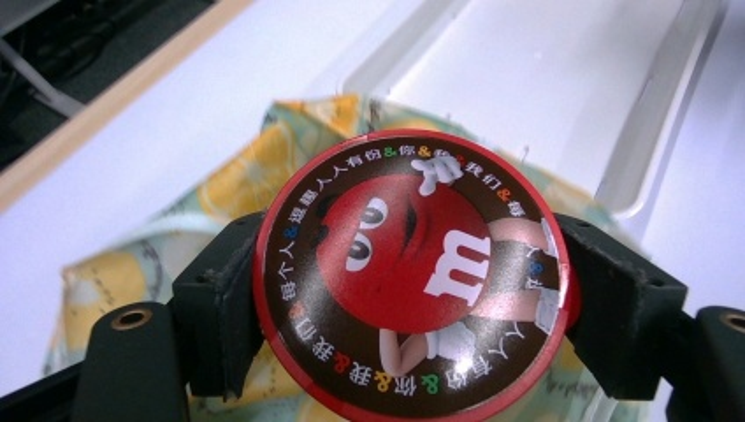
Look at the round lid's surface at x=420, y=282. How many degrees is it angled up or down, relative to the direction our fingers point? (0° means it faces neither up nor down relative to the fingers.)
Up by 37°
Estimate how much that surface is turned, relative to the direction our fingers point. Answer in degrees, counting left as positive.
2
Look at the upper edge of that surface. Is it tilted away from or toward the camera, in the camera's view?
Away
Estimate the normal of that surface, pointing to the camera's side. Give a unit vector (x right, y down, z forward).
[-0.03, -0.33, -0.94]
